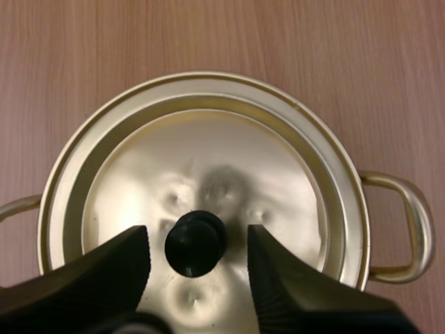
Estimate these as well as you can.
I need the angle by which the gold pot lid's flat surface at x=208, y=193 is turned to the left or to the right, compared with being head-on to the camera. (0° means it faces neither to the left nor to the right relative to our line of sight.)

left by 8°

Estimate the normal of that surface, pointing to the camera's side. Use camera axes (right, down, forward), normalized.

[-0.09, -0.10, -0.99]

